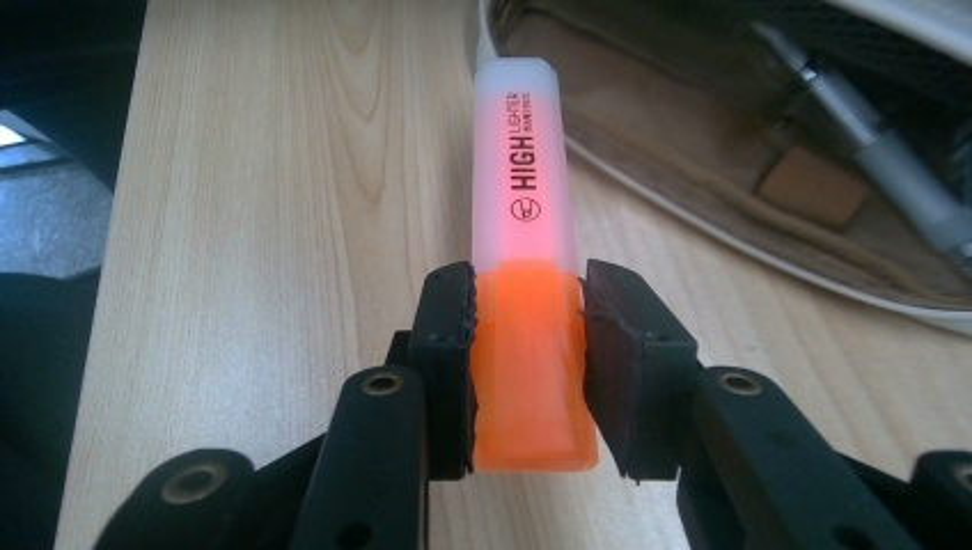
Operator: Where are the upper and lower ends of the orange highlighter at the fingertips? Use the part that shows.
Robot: column 507, row 58 and column 543, row 471
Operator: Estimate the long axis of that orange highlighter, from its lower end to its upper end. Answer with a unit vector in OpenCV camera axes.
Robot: x=-0.03, y=-0.85, z=0.52
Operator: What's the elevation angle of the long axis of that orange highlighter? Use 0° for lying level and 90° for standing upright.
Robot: 5 degrees
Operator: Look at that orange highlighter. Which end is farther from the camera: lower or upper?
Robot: upper
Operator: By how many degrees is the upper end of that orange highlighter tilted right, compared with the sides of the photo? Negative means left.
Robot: -5
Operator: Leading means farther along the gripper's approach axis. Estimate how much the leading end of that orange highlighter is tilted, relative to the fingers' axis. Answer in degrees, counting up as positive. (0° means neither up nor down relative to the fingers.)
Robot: 41
